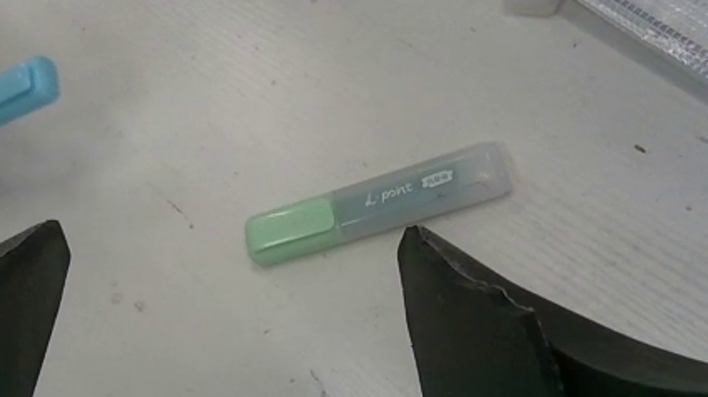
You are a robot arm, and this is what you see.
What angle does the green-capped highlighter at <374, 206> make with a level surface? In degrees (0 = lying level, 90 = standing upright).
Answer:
2°
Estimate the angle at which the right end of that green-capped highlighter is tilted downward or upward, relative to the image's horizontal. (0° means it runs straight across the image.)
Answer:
17° up
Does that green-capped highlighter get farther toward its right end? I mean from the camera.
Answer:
no
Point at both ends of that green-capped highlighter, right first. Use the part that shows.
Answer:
<509, 164> and <247, 246>
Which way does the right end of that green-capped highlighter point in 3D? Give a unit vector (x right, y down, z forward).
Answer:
[0.94, -0.30, -0.17]
